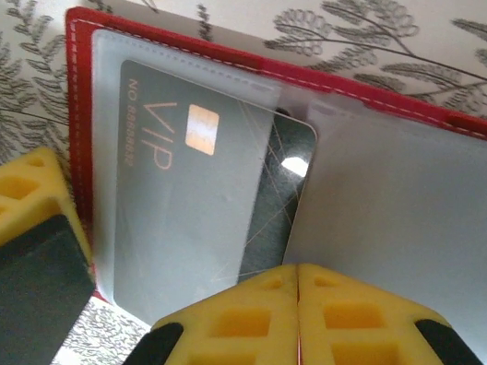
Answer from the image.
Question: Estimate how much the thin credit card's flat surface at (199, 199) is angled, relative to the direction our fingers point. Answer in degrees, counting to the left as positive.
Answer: 21

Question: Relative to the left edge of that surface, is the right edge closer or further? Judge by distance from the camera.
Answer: Closer.

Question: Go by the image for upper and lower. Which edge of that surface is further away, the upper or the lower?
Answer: The lower edge.

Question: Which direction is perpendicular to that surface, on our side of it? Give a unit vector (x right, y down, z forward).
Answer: x=-0.46, y=0.39, z=-0.80

